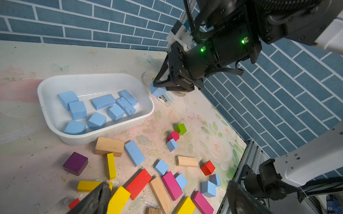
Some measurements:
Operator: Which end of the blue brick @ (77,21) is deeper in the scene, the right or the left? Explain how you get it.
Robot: Ends: left (36,13); right (108,27)
Axis, right to left (right, down, forward): x=-0.63, y=0.26, z=-0.74
Result: the right end
